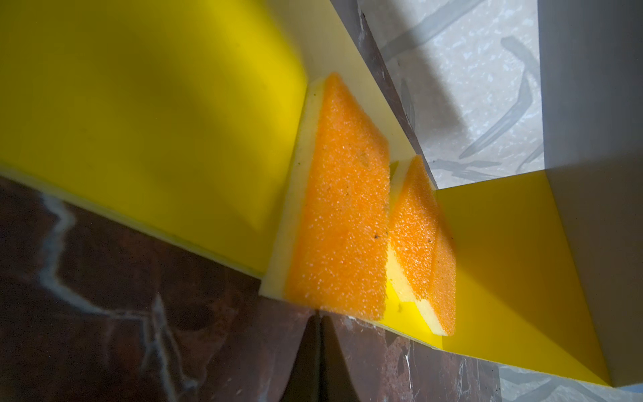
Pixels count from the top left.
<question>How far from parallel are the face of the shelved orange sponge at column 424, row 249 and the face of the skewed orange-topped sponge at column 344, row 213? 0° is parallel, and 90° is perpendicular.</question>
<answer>5 degrees</answer>
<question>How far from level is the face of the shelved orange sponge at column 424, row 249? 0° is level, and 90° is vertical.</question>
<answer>2 degrees</answer>
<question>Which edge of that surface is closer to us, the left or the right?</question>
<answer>left</answer>
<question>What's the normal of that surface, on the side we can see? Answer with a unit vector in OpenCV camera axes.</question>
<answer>[0.73, -0.16, -0.66]</answer>
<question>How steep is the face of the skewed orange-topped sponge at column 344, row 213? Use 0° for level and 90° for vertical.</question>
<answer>6 degrees</answer>
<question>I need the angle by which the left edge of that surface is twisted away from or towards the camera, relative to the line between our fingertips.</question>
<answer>42 degrees towards</answer>
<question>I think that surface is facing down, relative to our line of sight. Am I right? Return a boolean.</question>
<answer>false</answer>
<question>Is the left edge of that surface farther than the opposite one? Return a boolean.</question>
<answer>false</answer>
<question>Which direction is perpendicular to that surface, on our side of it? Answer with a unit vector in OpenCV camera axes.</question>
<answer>[0.68, -0.20, -0.70]</answer>
